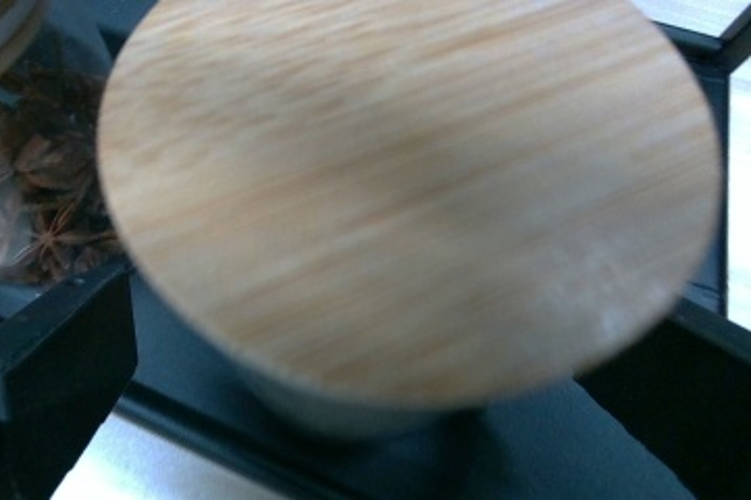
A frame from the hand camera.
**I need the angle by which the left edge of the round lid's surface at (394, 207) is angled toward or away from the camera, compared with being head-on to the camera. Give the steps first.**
Normal (right, down, forward): x=0.12, y=-0.37, z=-0.92
Result: 10° toward

